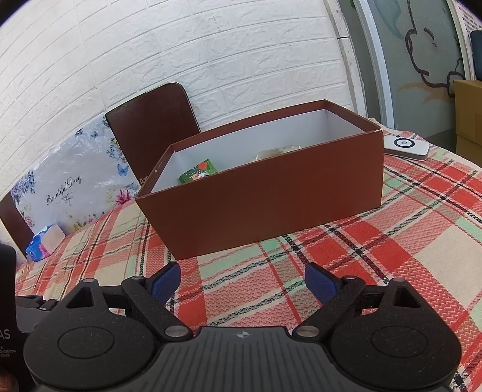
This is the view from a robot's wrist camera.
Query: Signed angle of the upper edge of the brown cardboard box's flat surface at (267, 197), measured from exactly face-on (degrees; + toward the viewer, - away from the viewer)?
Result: 35
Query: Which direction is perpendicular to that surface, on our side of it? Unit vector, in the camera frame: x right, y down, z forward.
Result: [0.03, 0.56, -0.83]
